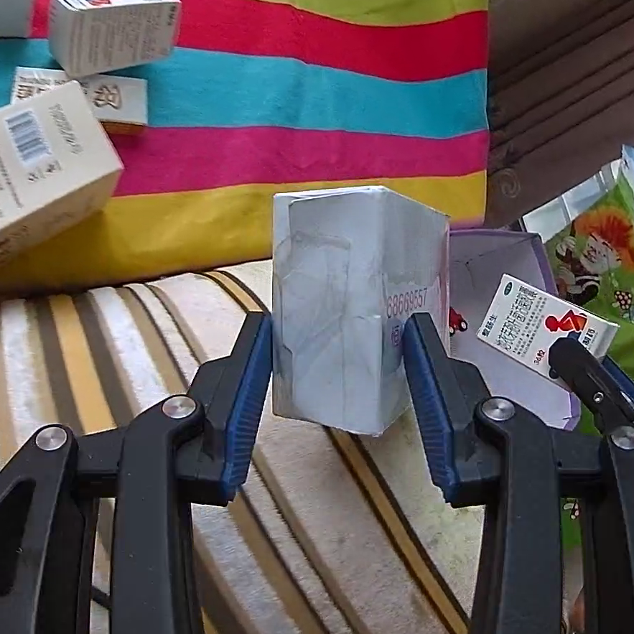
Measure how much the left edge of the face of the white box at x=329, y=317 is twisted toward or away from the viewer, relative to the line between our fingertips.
25 degrees away from the viewer
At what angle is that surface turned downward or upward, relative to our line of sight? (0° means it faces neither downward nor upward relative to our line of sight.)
7 degrees downward
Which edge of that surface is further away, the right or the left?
the left edge
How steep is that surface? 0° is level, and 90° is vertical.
64 degrees
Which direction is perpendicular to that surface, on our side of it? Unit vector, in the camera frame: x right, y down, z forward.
x=-0.45, y=0.11, z=-0.89
